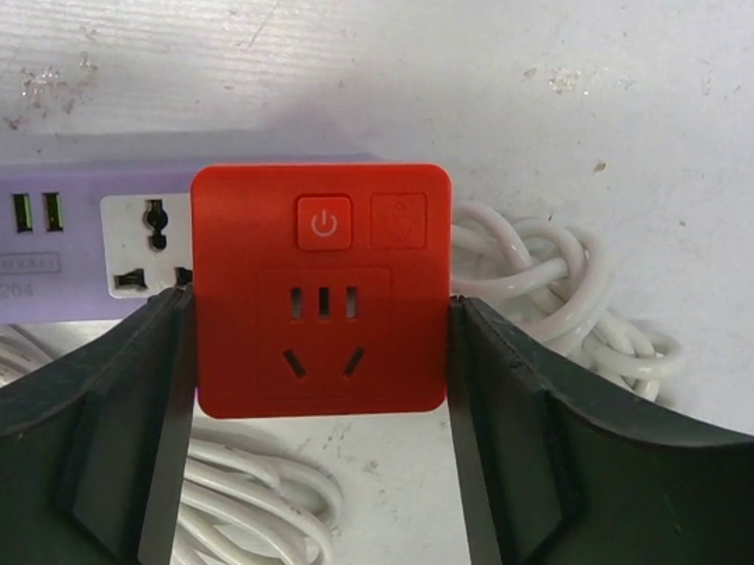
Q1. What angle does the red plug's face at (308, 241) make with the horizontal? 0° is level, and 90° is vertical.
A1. 6°.

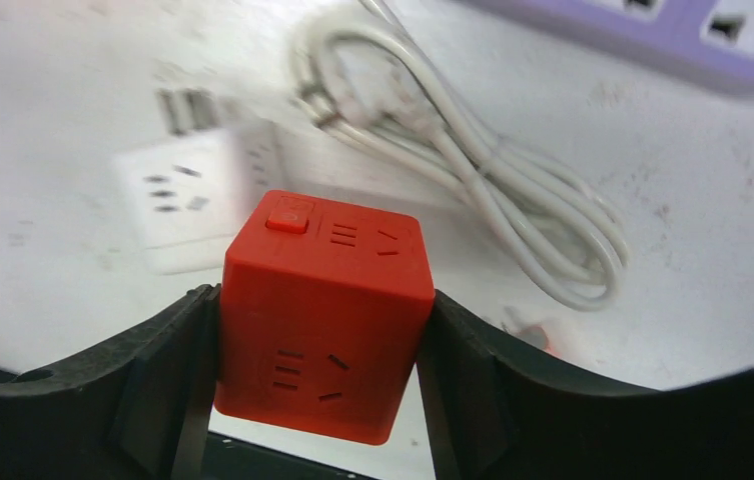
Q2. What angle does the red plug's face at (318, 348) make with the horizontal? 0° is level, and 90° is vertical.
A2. 7°.

